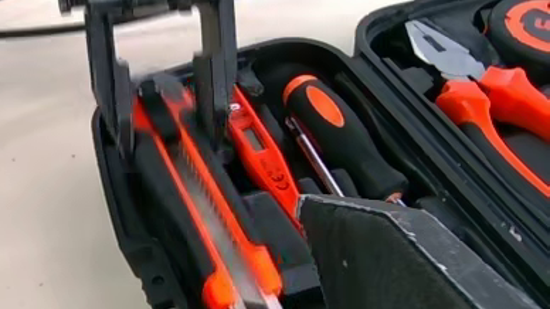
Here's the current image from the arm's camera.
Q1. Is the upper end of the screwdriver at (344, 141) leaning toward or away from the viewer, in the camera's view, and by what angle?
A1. away by 30 deg

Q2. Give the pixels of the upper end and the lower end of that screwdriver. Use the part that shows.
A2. (291, 80) and (398, 205)

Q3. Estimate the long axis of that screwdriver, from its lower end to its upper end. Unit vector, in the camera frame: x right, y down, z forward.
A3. [-0.49, -0.69, 0.53]

